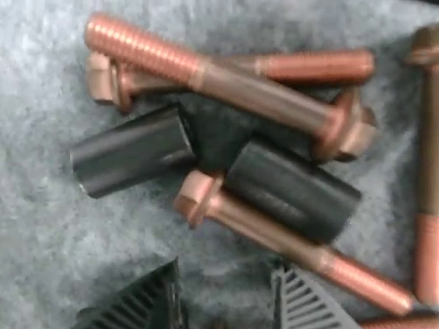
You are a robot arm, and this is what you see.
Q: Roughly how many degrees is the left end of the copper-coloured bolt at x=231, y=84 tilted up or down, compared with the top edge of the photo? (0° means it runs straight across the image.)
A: Up by 22 degrees.
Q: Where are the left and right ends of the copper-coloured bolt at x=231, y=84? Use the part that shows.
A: x=86, y=26 and x=372, y=140
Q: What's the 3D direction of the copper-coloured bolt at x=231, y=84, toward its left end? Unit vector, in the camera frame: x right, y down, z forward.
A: (-0.93, -0.37, -0.02)
